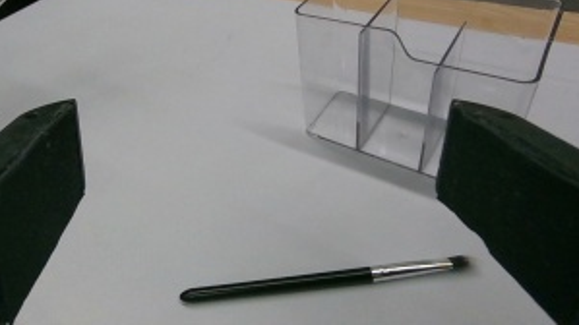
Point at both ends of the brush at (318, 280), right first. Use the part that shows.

(469, 263) and (180, 296)

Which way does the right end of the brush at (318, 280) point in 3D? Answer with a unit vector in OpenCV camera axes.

(0.99, -0.14, 0.06)

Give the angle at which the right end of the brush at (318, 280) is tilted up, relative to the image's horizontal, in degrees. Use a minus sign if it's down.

7

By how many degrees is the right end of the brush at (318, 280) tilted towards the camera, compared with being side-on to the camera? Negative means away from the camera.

-5

